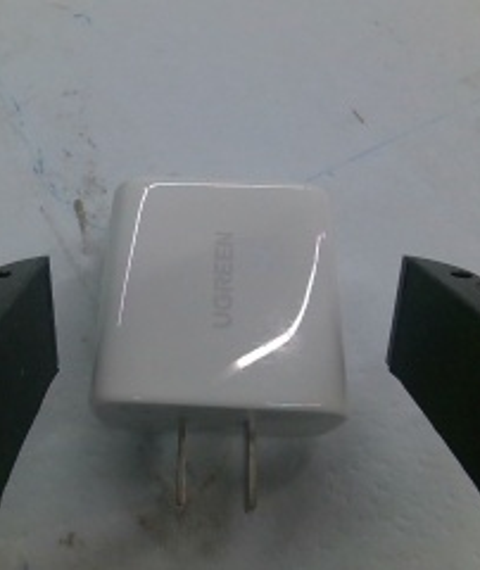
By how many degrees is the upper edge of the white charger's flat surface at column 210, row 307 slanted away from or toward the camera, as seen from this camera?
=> 24° away.
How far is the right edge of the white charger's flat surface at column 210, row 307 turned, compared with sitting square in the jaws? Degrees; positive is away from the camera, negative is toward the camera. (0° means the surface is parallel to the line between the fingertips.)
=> 0
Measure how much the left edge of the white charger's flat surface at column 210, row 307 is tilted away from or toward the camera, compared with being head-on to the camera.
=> 4° toward.
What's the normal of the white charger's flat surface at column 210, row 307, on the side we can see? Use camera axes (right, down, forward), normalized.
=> [0.11, -0.44, -0.89]
